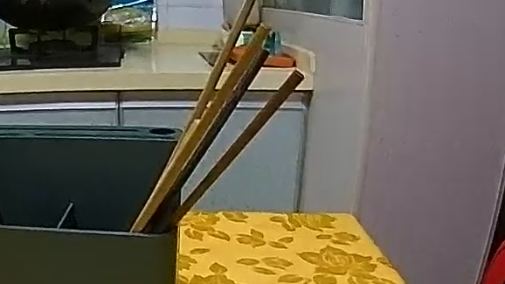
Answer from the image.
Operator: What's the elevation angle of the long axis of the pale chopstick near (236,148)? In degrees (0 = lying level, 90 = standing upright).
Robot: 54 degrees
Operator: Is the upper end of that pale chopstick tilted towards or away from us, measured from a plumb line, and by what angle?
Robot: Towards by 13 degrees
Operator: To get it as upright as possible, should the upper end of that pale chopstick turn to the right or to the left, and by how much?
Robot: Turn it left by 34 degrees
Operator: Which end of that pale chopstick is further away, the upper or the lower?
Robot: Lower
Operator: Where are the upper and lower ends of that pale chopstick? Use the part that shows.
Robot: (300,72) and (171,223)
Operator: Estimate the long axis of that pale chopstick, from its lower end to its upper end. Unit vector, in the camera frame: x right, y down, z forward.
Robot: [0.61, -0.70, -0.38]
